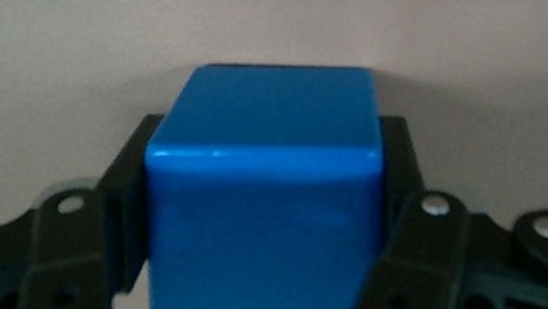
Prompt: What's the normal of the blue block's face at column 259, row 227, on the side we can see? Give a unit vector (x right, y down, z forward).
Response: [-0.10, 0.43, -0.90]

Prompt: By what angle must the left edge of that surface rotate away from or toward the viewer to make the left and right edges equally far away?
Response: turn it 8 deg toward the viewer

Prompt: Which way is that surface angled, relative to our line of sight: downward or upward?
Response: downward

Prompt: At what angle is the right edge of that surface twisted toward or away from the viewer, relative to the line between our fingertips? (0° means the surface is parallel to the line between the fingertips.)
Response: 2 deg toward the viewer

